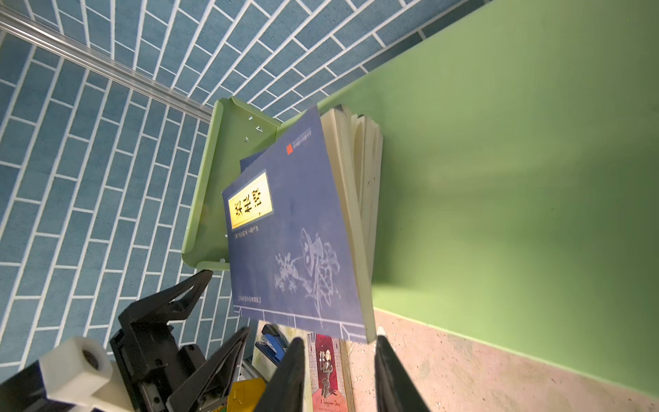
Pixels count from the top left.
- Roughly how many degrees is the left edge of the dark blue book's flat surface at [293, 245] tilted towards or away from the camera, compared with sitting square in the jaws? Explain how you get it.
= Normal (right, down, forward): [-0.71, 0.01, -0.70]
Line between the fingertips: [1.00, 0.00, -0.01]
Result: 45° away from the camera
